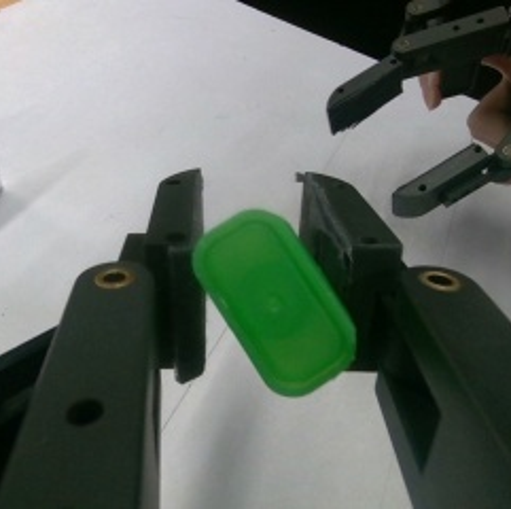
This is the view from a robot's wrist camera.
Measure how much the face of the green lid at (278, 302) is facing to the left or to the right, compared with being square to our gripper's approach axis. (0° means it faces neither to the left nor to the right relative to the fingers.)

Left by 4 deg.

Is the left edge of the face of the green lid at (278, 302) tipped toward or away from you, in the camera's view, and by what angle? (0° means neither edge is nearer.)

Toward by 3 deg.

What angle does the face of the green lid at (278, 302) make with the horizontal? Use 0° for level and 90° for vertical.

38 deg.

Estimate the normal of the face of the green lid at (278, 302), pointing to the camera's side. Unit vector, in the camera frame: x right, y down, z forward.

[0.00, -0.09, -1.00]

